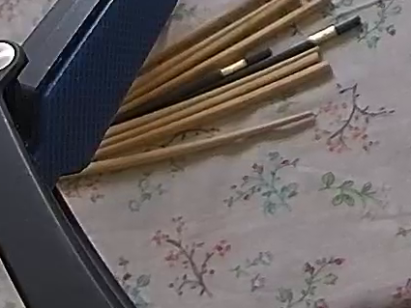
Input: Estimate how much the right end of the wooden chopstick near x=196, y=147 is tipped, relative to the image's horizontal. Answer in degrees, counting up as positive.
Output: 13
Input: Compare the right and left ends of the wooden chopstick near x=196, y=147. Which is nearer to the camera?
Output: Right
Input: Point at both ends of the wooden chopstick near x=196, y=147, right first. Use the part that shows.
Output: x=315, y=114 and x=77, y=170
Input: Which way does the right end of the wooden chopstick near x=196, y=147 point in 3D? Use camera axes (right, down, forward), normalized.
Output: [0.93, -0.28, -0.23]
